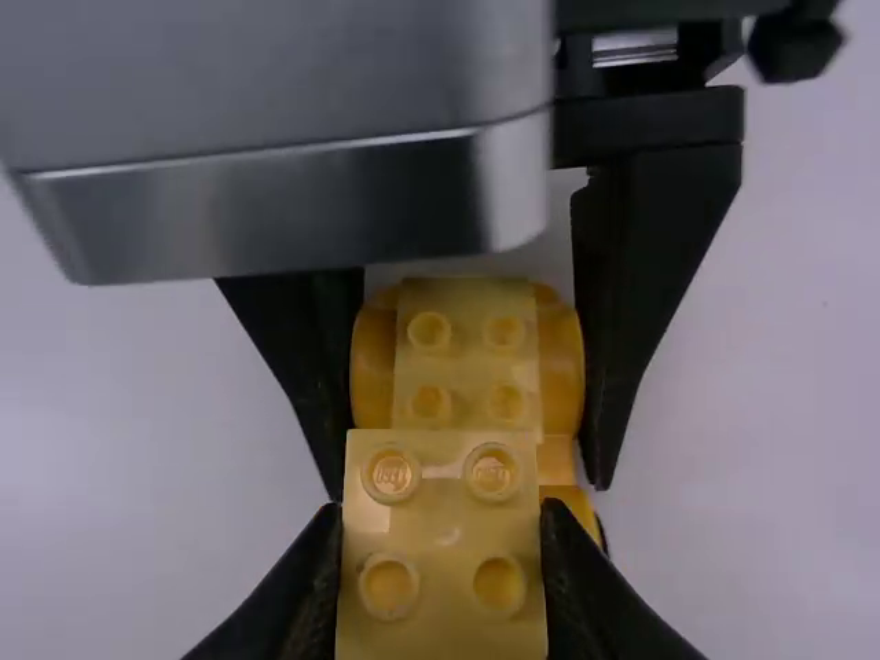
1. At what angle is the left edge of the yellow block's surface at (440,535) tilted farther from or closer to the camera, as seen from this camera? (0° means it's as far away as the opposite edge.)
0 degrees.
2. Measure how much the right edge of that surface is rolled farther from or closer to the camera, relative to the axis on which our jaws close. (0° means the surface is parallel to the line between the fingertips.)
1 degree farther from the camera.
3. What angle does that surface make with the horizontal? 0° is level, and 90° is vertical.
3 degrees.
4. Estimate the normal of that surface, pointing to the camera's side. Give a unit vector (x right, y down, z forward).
(0.00, -0.40, -0.92)
